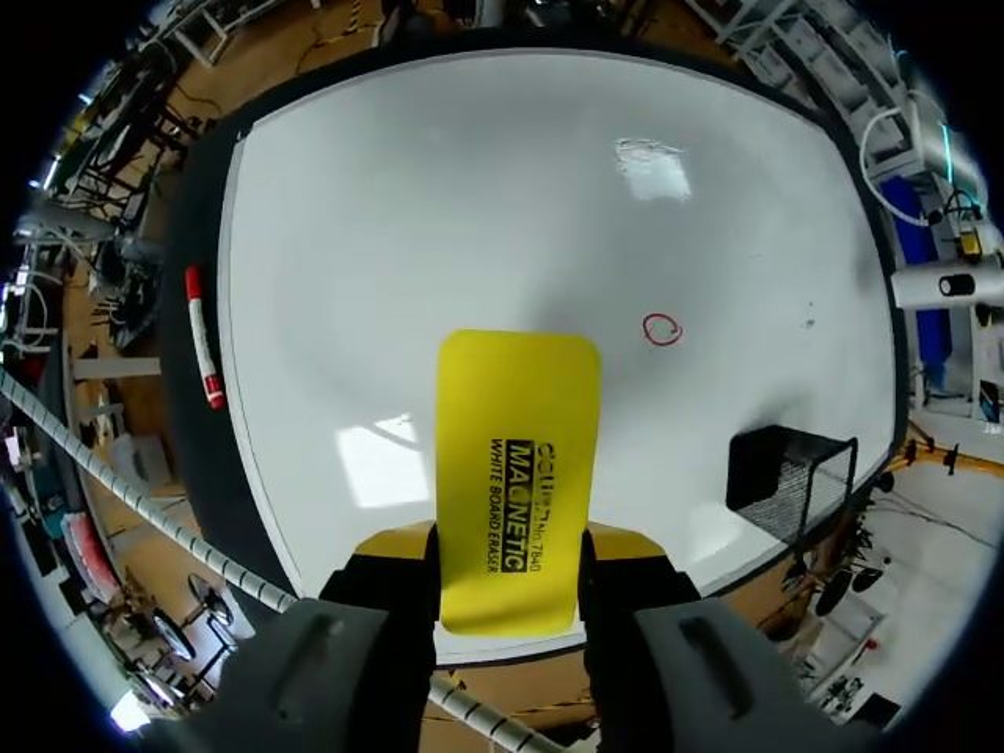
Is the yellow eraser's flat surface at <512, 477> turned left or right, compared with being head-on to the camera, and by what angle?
4 degrees right
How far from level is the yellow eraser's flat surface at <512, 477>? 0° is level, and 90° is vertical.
5 degrees
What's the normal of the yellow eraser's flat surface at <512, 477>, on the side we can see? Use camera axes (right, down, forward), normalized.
x=0.04, y=-0.06, z=-1.00
